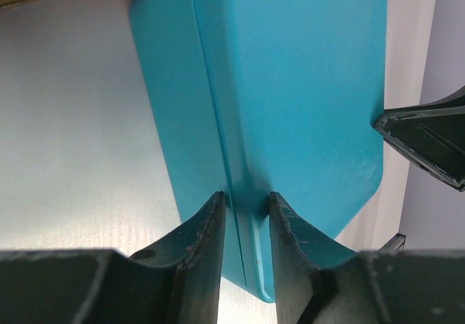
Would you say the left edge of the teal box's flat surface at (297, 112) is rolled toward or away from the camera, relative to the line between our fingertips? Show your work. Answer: Normal (right, down, forward): [0.71, 0.17, -0.69]
Line between the fingertips: [1.00, -0.01, -0.06]
Result: Toward the camera.
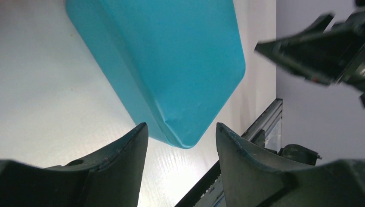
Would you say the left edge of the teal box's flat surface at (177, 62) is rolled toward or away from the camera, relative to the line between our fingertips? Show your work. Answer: Normal (right, down, forward): [0.72, 0.07, -0.69]
Line between the fingertips: [1.00, -0.01, -0.01]
Result: Toward the camera.
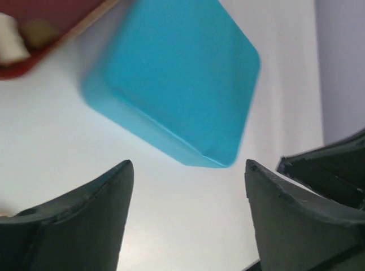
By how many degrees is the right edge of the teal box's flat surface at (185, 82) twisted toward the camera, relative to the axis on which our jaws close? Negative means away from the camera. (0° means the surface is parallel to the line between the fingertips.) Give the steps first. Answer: Normal (right, down, forward): [0.63, -0.05, -0.77]
Line between the fingertips: [1.00, -0.01, -0.04]
Result: -41
